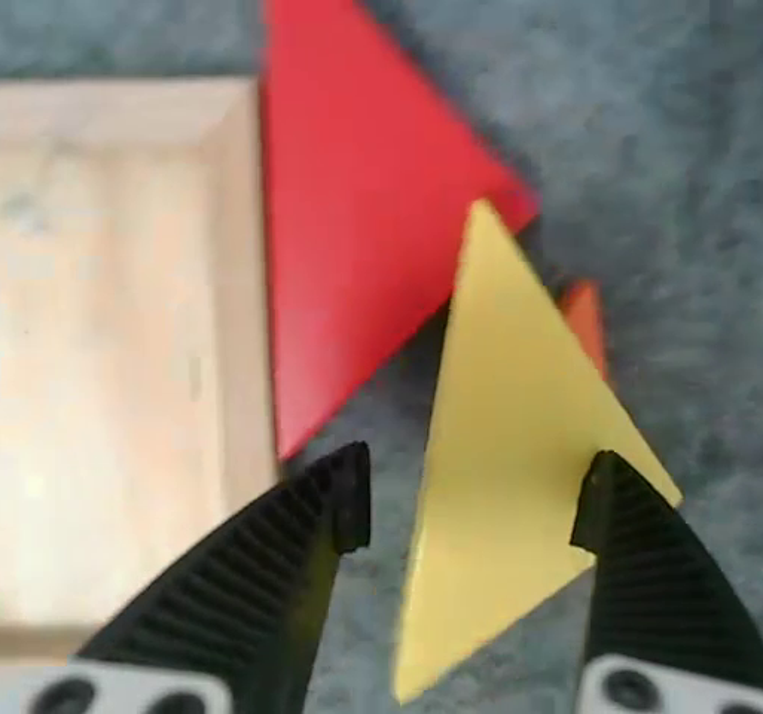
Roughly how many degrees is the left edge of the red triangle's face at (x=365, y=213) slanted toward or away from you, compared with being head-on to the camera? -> away by 6°
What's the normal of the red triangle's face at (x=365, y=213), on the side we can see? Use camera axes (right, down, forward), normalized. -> [-0.09, 0.19, -0.98]
